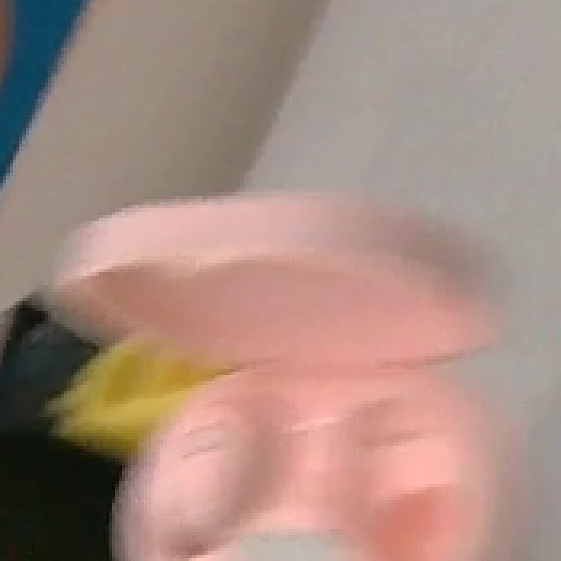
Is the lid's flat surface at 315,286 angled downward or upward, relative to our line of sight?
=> Downward.
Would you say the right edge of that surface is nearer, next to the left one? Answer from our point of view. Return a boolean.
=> True
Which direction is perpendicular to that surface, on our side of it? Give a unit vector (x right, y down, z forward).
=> [-0.26, 0.87, -0.43]
